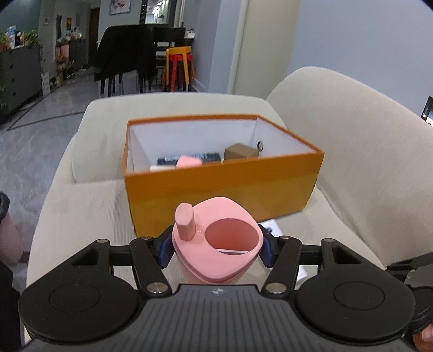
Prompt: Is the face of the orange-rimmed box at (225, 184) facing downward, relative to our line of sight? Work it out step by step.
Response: Normal (right, down, forward): [0.37, 0.54, -0.76]
Result: Yep

